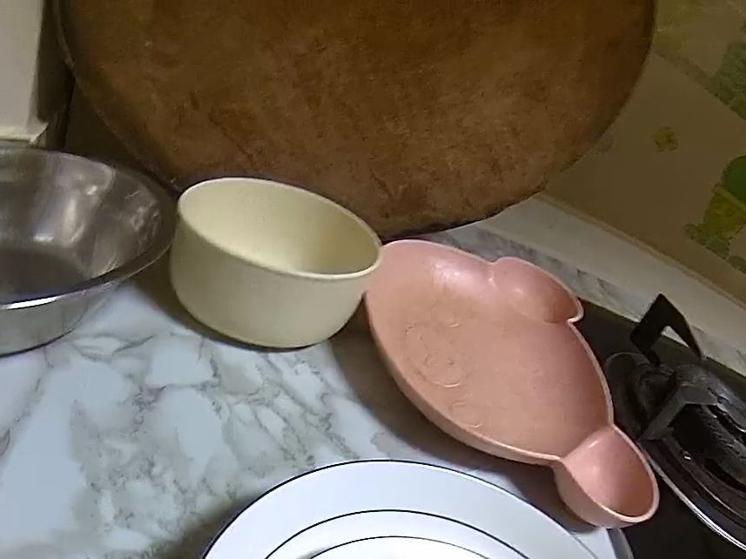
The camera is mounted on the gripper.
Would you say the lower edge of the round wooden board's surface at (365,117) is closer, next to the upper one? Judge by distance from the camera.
no
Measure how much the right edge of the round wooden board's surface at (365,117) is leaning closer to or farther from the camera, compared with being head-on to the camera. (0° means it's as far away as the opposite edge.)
14 degrees farther
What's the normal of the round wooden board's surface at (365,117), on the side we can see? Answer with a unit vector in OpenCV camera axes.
x=0.22, y=0.57, z=-0.79
